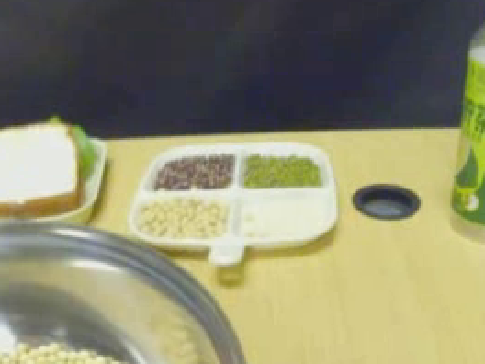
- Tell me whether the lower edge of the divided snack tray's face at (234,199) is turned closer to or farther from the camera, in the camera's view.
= closer to the camera
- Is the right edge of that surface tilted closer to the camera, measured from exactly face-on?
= yes
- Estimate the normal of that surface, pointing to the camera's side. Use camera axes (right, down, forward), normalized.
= x=-0.07, y=-0.86, z=-0.51
